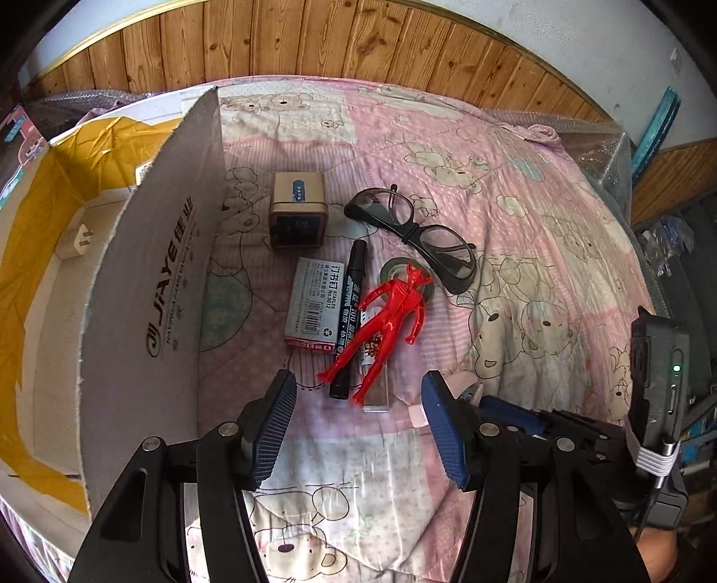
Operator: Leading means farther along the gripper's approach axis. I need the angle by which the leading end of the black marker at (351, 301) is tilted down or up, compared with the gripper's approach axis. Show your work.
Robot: Ends: upper (361, 239); lower (341, 364)
Axis, lower to upper (right, down, forward): x=0.12, y=-0.84, z=0.52
Fingers: x=-0.01, y=-0.22, z=0.98
Result: 46 degrees up.
